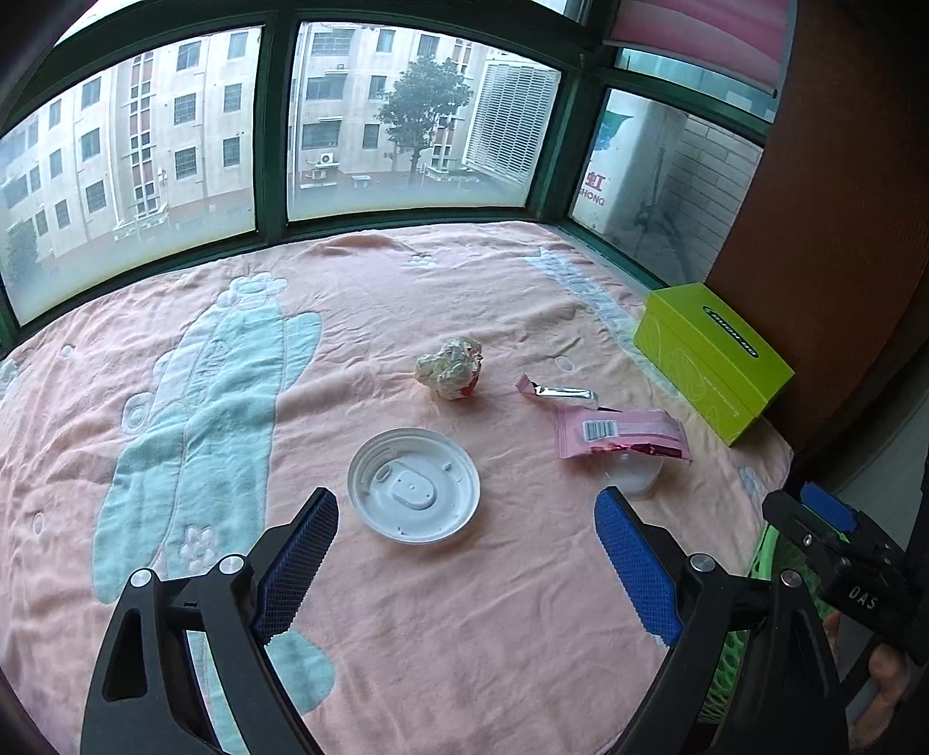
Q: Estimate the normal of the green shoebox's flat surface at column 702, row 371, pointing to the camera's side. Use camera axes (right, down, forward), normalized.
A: (-0.90, 0.26, -0.35)
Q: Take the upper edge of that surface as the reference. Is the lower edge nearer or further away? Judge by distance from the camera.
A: further away
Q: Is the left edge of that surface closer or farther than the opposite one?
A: farther
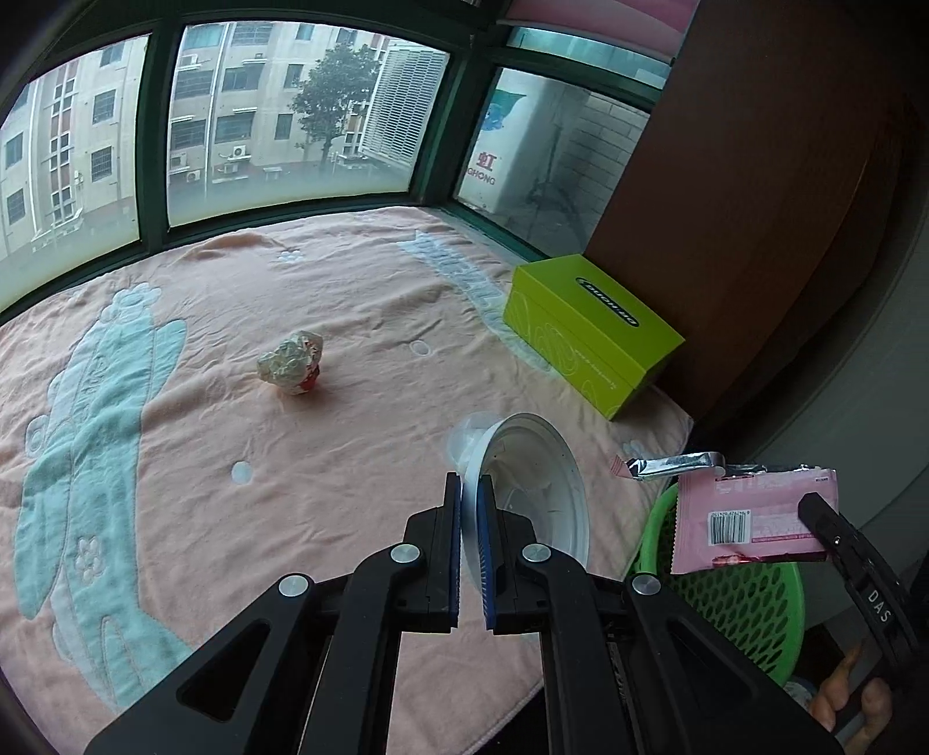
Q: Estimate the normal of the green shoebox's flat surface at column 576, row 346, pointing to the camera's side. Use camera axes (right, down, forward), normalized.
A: (-0.78, 0.34, -0.53)
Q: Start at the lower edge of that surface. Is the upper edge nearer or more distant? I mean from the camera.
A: nearer
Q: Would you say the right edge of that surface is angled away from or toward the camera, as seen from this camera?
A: toward
